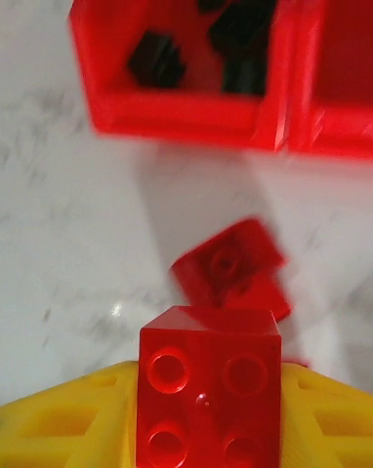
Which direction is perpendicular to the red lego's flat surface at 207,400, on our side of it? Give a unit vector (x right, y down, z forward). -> x=-0.12, y=-0.07, z=-0.99
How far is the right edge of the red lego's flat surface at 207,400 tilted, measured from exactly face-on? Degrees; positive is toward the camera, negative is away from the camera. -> 4
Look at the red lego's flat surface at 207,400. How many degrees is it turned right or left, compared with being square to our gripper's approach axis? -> left by 4 degrees
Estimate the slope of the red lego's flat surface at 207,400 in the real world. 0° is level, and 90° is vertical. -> 15 degrees
